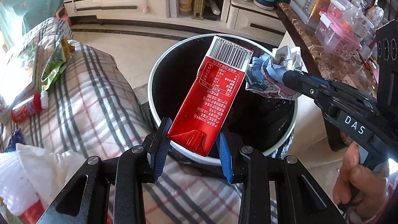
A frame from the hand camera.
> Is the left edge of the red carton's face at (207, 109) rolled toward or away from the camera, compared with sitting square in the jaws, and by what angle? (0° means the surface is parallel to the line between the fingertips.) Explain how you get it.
Normal (right, down, forward): x=0.02, y=-0.04, z=-1.00
Line between the fingertips: x=1.00, y=0.00, z=0.06
Result: Away by 2°.
